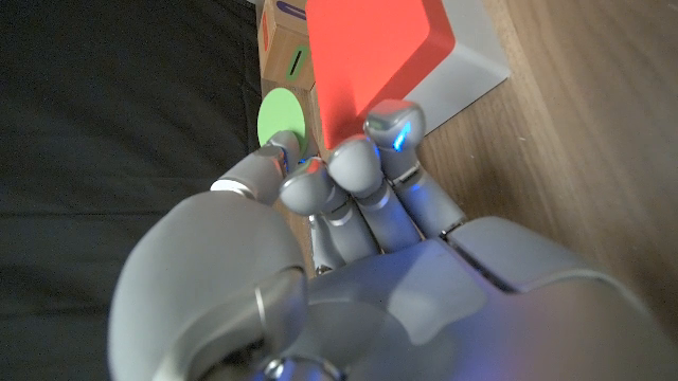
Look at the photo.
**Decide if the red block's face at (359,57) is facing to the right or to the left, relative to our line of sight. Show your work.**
Normal (right, down, forward): x=-0.84, y=-0.02, z=-0.55
Result: To the left

